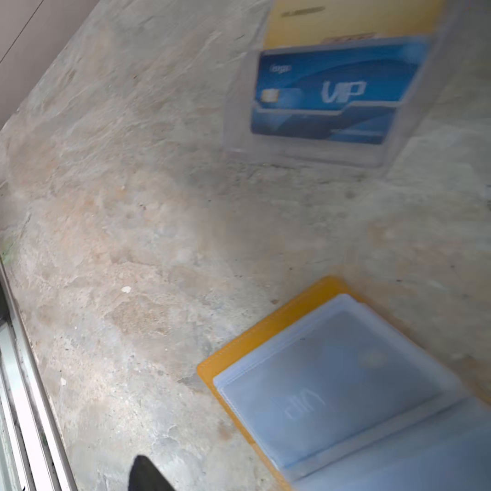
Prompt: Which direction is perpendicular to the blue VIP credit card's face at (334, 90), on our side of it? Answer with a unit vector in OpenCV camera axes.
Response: [-0.49, 0.54, -0.68]

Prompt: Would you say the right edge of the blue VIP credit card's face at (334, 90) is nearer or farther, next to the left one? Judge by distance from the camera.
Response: Nearer.

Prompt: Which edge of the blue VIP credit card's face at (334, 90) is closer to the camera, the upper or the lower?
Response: The upper edge.

